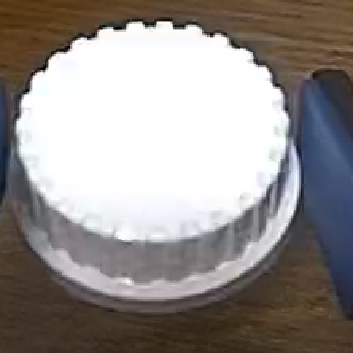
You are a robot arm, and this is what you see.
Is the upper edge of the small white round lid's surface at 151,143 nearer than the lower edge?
nope
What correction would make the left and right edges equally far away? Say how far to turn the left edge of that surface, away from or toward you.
0 degrees
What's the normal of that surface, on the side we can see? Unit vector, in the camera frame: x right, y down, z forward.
x=0.01, y=-0.58, z=-0.81
